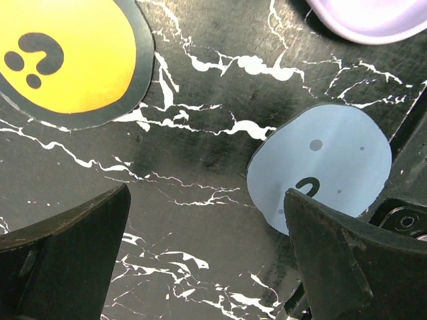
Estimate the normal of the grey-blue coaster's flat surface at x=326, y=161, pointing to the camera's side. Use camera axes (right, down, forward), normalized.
[0.00, 0.41, -0.91]
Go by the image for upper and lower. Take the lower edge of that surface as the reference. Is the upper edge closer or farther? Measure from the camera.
closer
